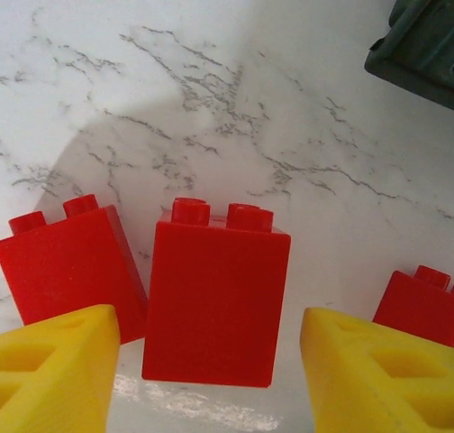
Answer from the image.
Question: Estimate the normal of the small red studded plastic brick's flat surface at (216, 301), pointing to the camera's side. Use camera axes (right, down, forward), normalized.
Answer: [0.10, 0.10, -0.99]

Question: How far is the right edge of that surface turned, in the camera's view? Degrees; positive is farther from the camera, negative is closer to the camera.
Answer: 4

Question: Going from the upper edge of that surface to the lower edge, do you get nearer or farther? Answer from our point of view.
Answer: farther

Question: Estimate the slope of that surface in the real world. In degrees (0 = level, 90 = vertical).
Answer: 2 deg

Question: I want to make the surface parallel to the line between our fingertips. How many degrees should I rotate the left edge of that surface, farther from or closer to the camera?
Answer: turn it farther from the camera by 3 deg

